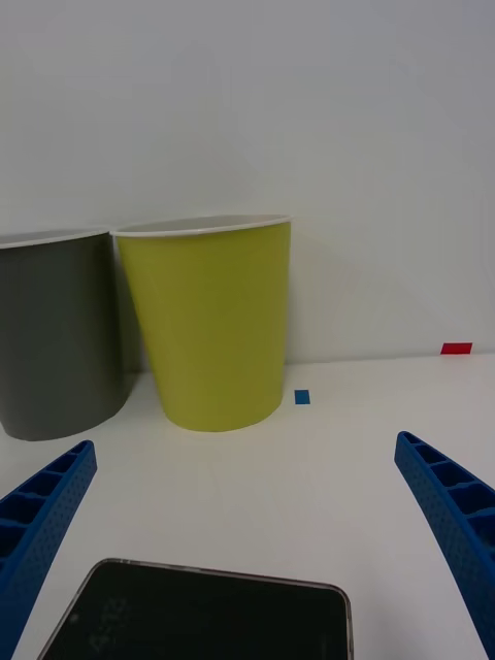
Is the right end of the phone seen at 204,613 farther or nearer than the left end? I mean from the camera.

nearer

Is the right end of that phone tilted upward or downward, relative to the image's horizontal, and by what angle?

4° downward

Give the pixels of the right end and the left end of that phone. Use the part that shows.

351,623 and 54,601

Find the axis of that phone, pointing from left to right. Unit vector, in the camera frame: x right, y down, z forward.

x=0.99, y=-0.03, z=-0.14

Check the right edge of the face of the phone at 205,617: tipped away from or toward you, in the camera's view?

toward me

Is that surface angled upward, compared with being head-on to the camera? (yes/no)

yes

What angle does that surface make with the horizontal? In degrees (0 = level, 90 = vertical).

1°

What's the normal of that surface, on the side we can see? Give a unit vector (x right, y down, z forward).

x=-0.07, y=-0.93, z=-0.35

